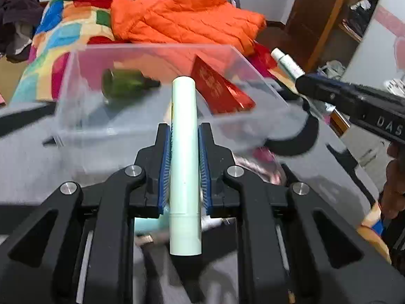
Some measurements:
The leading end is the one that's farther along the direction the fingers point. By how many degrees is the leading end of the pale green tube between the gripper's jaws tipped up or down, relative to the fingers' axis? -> 34 degrees up.
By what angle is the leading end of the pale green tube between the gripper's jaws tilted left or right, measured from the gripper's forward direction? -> 1 degree left.
